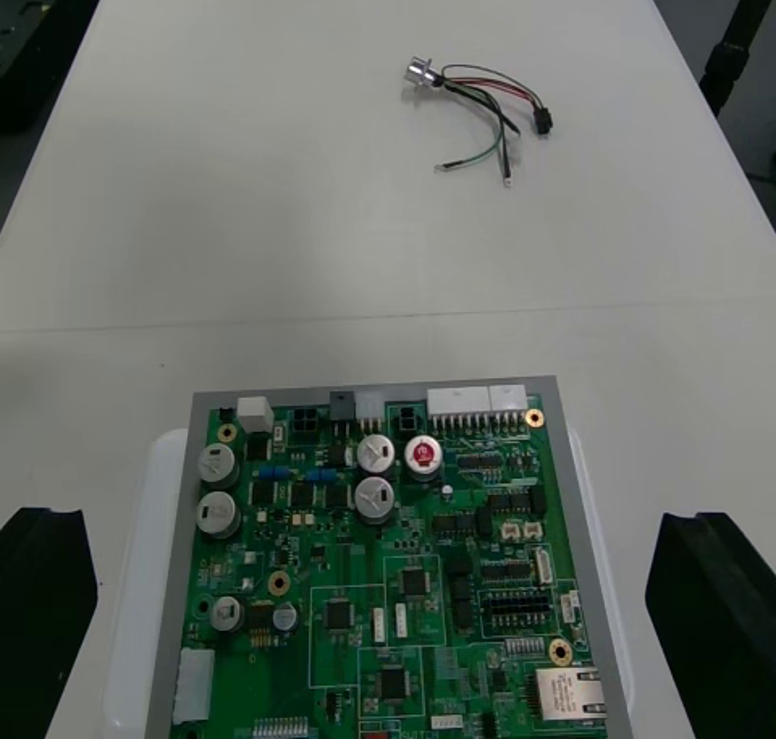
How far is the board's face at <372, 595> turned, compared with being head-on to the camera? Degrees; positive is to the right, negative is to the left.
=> -3
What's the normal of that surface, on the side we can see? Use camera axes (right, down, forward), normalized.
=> x=-0.03, y=-0.40, z=-0.92
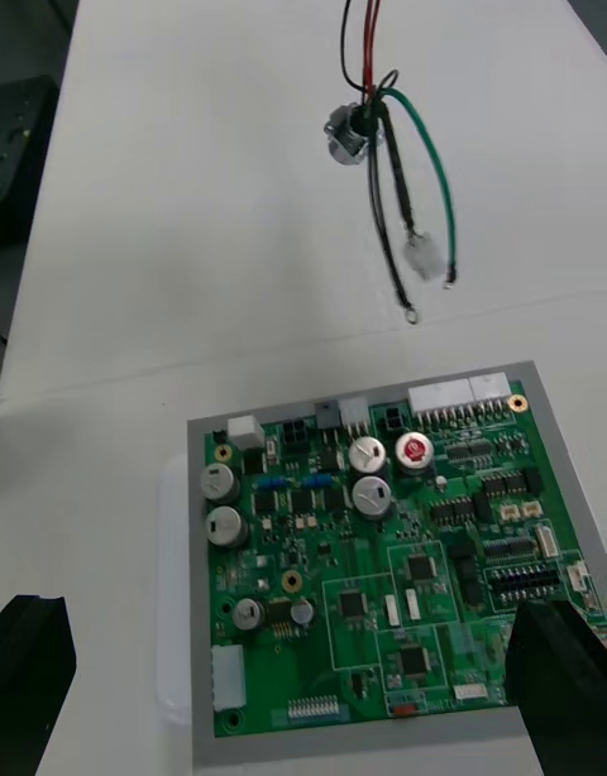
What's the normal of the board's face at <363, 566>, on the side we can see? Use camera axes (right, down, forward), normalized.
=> x=-0.16, y=-0.39, z=-0.91
